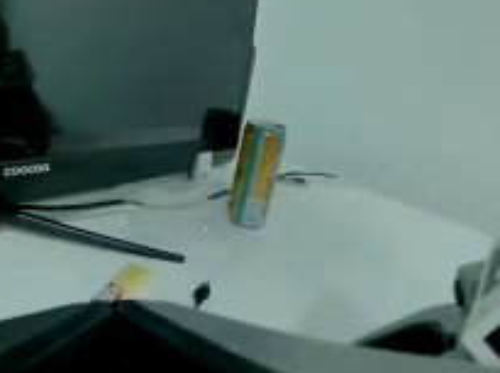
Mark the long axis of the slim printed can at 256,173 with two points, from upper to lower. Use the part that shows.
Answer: 267,121 and 243,226
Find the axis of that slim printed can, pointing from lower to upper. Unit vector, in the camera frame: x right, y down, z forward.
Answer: (0.22, -0.92, -0.32)
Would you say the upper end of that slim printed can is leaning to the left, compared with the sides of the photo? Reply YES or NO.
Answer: NO
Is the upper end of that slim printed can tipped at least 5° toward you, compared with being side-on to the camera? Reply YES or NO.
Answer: YES
